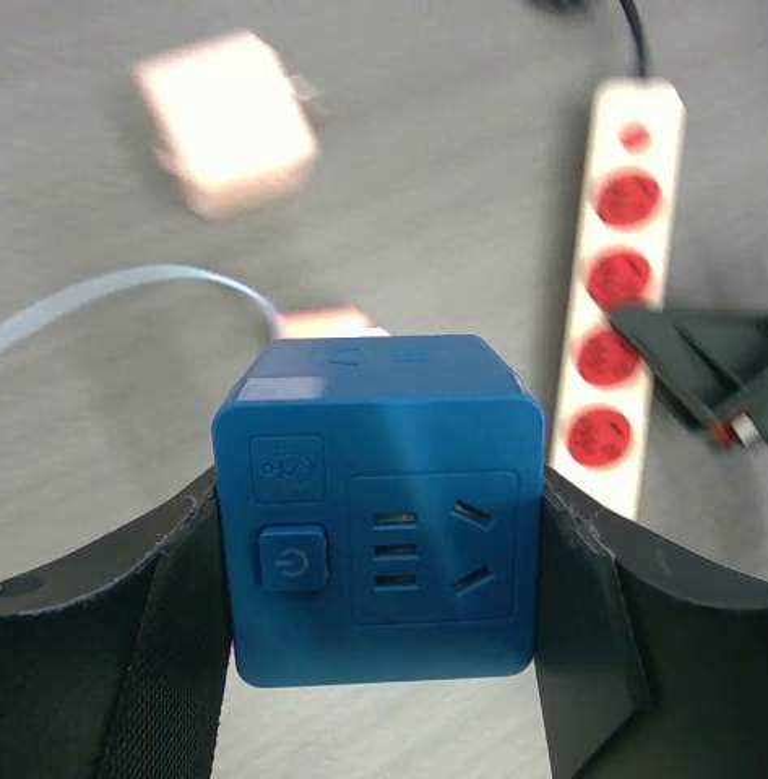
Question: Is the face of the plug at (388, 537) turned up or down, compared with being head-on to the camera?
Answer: down

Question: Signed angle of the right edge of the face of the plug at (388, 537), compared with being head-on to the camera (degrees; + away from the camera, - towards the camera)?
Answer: 2

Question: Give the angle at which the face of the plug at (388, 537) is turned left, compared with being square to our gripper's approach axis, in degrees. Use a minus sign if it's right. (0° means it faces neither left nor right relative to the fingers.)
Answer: -3

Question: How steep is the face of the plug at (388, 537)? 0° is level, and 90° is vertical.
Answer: 18°

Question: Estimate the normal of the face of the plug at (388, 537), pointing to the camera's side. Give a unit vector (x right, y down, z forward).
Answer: x=0.02, y=0.17, z=-0.98

